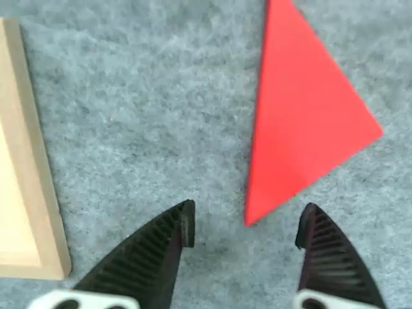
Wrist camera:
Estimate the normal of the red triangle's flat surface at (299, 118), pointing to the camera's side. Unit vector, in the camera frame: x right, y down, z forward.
(0.00, 0.40, -0.92)
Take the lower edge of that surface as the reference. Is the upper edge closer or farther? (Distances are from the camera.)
Closer.
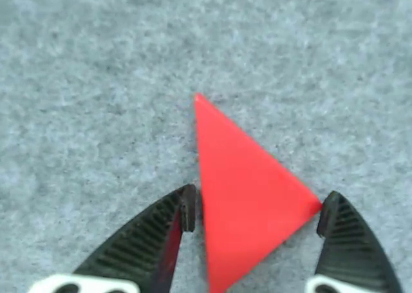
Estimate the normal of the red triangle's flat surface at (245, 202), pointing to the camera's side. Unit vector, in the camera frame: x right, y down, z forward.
(-0.05, 0.24, -0.97)
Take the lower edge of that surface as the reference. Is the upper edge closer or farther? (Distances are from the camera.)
Closer.
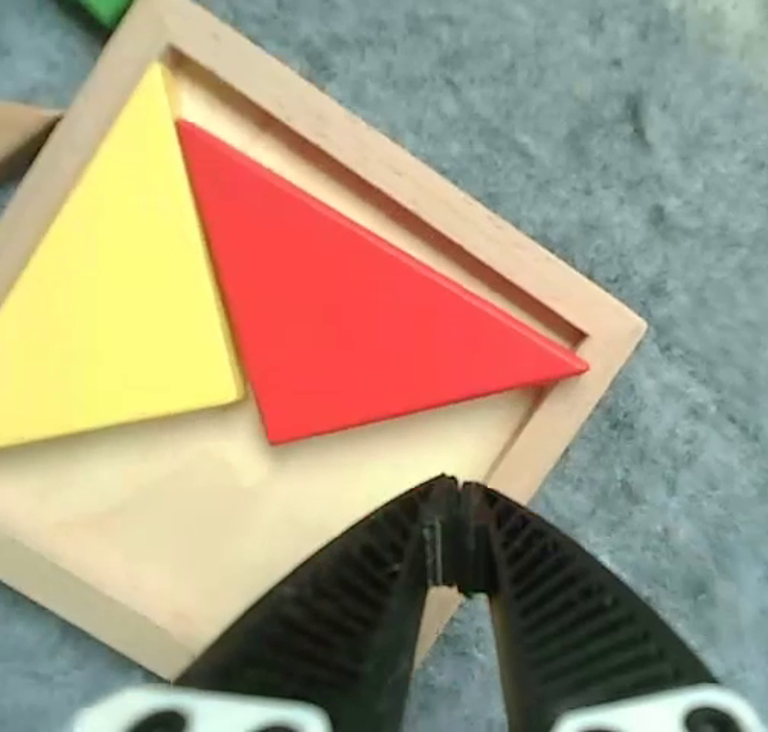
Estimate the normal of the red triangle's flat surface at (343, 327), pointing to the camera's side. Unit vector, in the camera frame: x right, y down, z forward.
(-0.13, 0.08, -0.99)
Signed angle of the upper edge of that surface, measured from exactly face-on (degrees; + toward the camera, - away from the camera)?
1
